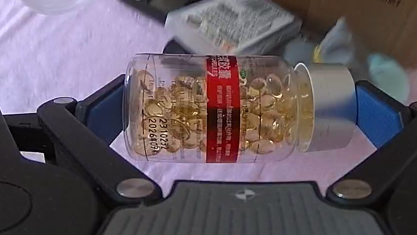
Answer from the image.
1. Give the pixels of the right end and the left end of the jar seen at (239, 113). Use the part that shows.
(356, 109) and (123, 109)
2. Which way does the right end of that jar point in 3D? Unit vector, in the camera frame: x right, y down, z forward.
[0.99, 0.01, 0.16]
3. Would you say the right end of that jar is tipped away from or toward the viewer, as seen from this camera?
away
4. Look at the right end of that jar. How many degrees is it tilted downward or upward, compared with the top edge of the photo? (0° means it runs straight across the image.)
0 degrees
